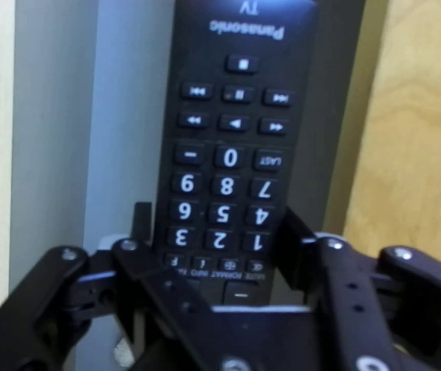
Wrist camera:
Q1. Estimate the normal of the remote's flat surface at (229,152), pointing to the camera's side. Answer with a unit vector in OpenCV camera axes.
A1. x=0.22, y=0.18, z=-0.96

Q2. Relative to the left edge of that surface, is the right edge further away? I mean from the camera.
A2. yes

